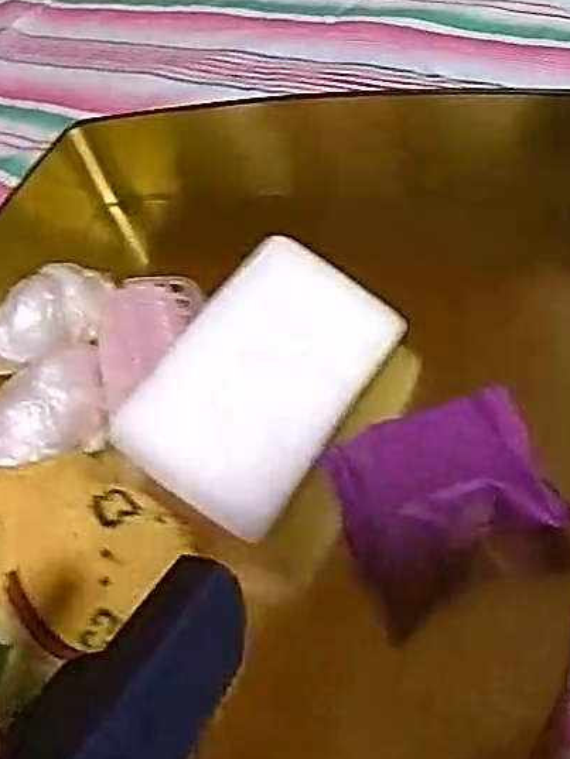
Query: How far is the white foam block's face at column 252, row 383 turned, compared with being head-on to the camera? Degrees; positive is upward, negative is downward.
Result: 20
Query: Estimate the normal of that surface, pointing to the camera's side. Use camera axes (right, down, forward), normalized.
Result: (0.24, -0.33, -0.91)
